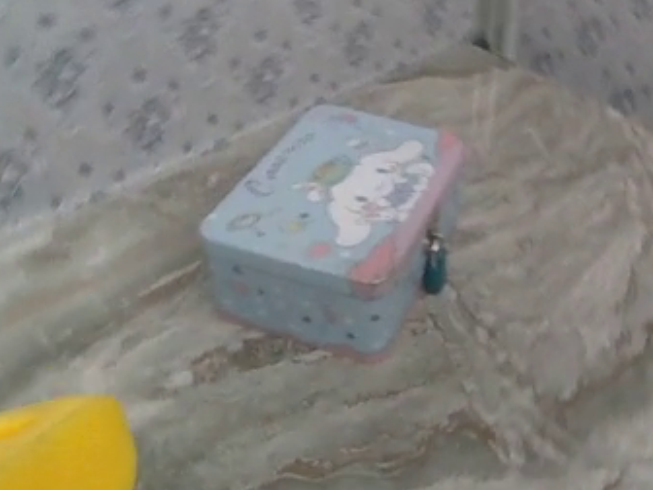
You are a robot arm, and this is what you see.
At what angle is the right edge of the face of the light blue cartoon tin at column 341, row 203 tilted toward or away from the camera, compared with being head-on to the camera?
2 degrees toward the camera
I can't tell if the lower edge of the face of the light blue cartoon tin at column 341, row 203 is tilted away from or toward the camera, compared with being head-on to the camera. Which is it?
Toward the camera
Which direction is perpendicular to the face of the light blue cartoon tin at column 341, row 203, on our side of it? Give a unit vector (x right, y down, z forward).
(-0.03, -0.75, -0.66)
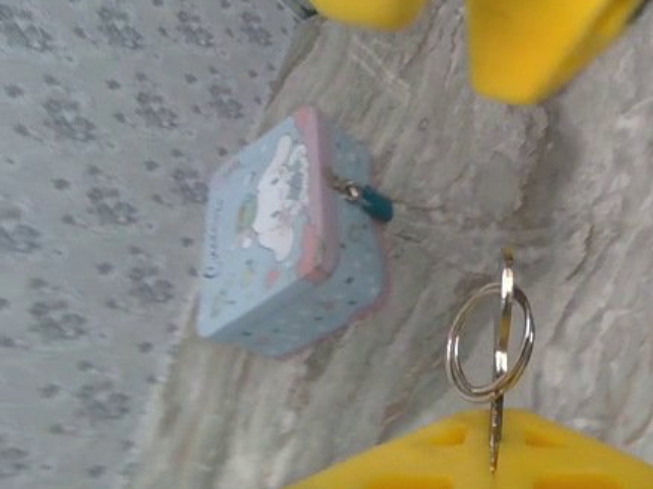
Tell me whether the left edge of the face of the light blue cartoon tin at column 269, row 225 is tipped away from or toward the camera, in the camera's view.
Away from the camera
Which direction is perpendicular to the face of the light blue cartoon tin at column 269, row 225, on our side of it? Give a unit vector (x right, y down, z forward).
(-0.69, -0.42, -0.59)
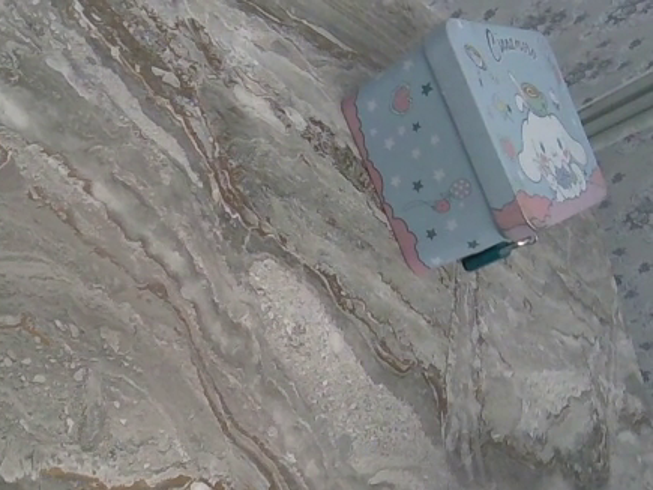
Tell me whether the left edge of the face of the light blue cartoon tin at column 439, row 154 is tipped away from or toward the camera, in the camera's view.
Away from the camera
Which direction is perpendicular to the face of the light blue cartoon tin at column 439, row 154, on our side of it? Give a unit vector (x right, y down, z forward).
(-0.58, 0.17, -0.80)
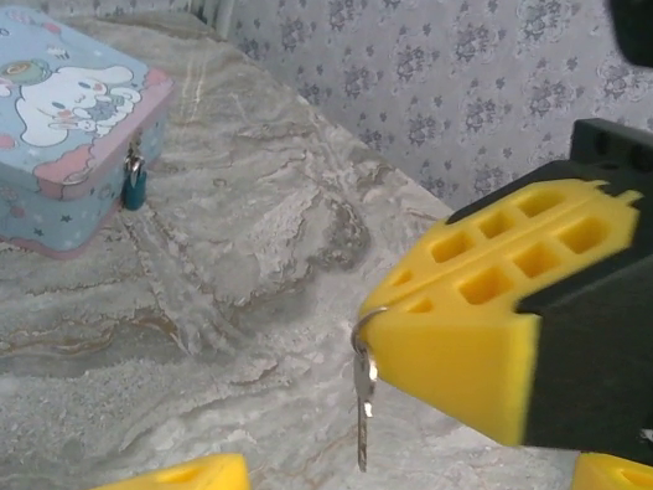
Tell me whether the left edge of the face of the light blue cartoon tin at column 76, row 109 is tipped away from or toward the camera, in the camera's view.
Toward the camera
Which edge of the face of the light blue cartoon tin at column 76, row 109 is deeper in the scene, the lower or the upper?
The upper edge
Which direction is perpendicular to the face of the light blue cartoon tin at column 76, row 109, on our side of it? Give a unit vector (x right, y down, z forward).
(0.36, -0.68, -0.64)
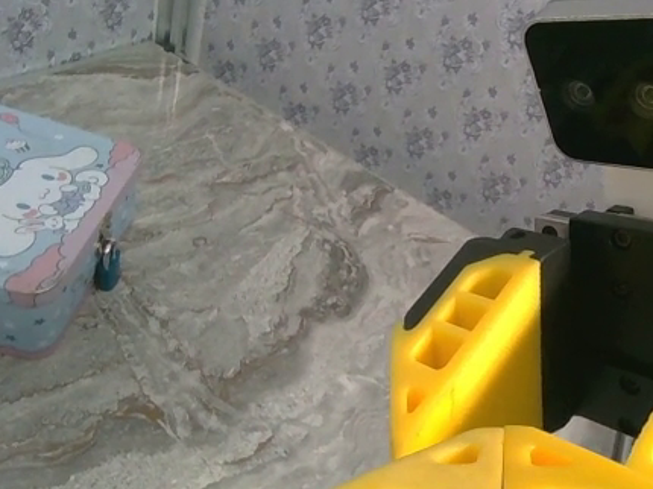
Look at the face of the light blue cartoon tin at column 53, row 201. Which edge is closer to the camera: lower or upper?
The lower edge
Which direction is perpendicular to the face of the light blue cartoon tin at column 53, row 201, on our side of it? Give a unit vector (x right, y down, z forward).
(0.26, -0.70, -0.67)
